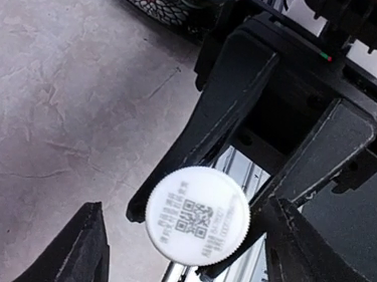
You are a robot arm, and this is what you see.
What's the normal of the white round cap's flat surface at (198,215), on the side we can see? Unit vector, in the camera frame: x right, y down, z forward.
[0.05, -0.15, -0.99]
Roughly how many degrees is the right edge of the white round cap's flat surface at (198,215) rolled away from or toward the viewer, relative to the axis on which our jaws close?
3° away from the viewer
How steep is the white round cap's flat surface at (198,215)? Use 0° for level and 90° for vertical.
22°
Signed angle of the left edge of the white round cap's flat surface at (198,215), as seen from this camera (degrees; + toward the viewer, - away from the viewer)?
4
